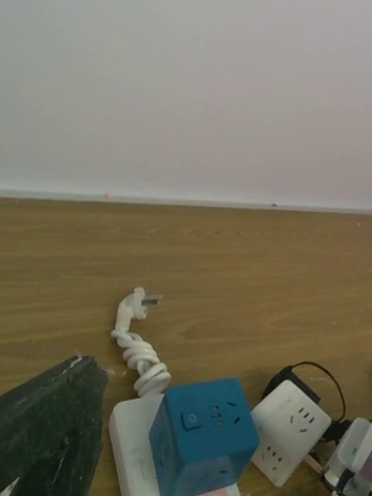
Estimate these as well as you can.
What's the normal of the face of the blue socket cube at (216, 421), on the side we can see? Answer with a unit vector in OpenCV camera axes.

x=0.25, y=-0.72, z=-0.65

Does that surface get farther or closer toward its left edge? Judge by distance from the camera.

Closer.

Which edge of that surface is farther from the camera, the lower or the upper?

The upper edge.

